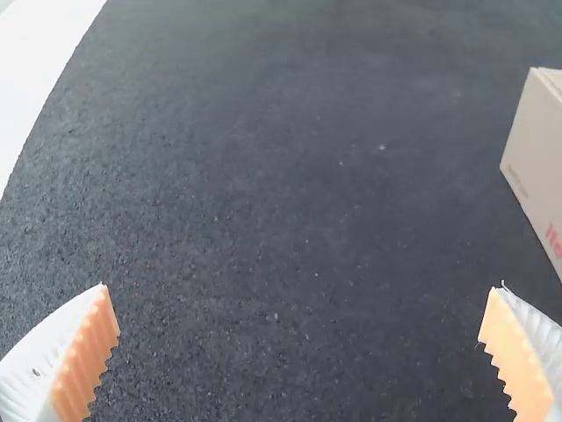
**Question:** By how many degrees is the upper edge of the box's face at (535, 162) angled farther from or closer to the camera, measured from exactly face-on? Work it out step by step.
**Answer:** Normal (right, down, forward): (-0.99, 0.09, -0.06)
Result: 5° closer to the camera

